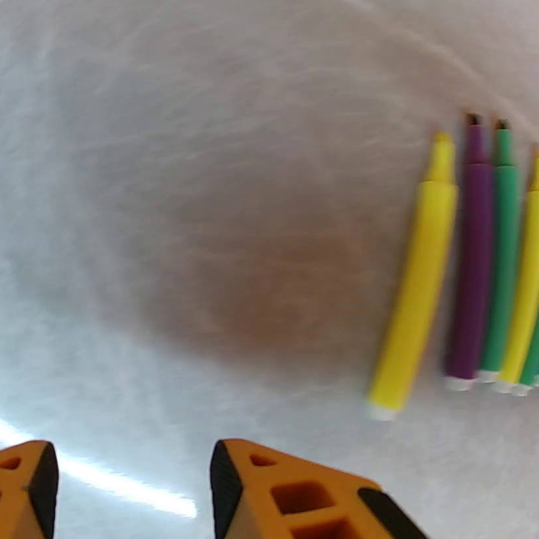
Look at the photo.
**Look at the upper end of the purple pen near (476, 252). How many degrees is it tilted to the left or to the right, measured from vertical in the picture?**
right by 4°

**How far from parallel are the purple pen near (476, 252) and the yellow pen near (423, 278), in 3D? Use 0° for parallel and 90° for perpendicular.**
9°

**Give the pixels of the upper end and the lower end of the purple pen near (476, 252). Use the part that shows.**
(474, 114) and (455, 389)

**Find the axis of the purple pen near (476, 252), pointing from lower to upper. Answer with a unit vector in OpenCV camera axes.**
[0.13, -0.99, 0.03]

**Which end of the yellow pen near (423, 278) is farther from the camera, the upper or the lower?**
upper

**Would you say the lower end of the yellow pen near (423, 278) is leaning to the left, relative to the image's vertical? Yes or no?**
yes

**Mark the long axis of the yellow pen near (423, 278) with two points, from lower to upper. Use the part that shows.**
(378, 419) and (445, 133)

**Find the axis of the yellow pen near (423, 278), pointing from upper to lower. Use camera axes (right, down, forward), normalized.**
[-0.29, 0.96, -0.07]

